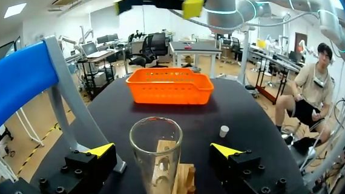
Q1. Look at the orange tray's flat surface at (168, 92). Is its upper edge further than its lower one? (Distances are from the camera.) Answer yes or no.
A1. No

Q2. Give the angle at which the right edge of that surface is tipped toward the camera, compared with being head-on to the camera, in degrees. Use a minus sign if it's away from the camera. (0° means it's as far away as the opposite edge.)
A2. 6

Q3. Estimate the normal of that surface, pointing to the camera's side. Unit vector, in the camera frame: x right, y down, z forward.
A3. [-0.05, 0.65, -0.76]

